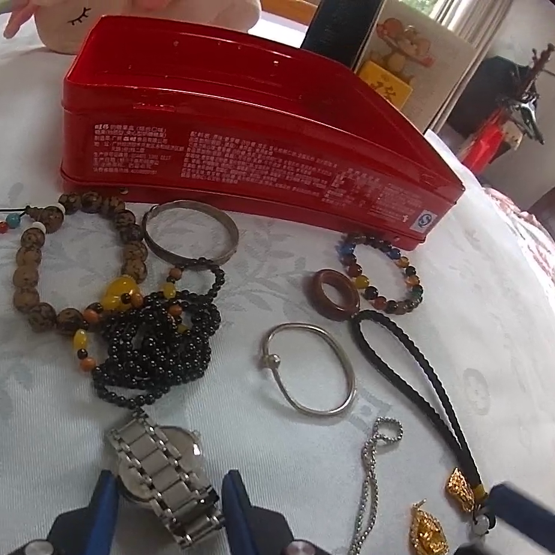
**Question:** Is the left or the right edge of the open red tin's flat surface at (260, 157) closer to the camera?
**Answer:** left

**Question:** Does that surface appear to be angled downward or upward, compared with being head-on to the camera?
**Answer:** down

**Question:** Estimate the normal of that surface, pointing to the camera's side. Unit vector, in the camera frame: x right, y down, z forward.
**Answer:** [0.22, 0.76, -0.61]

